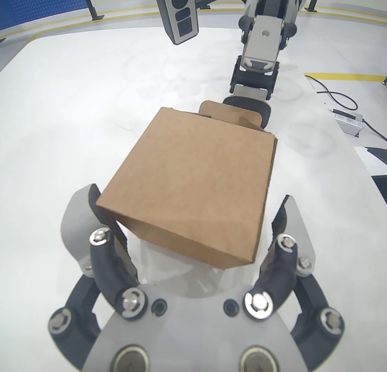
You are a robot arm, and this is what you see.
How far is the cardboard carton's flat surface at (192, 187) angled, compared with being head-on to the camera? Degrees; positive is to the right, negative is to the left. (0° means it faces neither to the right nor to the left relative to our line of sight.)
-1

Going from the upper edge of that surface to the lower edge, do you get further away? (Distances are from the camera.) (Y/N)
N

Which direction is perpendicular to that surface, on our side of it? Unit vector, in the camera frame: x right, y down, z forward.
[-0.01, -0.50, -0.86]

